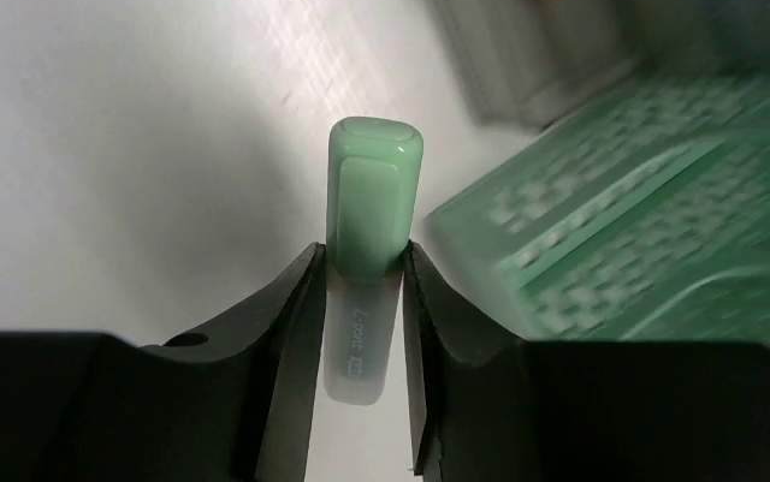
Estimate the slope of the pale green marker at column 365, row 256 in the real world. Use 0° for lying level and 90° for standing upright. 18°
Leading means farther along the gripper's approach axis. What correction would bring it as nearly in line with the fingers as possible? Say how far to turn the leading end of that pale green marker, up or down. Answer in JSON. {"turn": "down", "degrees": 70}
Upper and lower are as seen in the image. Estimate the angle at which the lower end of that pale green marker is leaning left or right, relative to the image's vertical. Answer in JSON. {"direction": "left", "degrees": 4}
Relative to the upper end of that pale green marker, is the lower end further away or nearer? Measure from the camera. Further away
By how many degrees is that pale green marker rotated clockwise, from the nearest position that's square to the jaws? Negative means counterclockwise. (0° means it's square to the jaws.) 4
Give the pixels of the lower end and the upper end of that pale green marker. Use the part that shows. column 355, row 403 and column 374, row 118
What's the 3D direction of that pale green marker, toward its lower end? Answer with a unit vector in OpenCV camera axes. (-0.07, 0.81, 0.58)
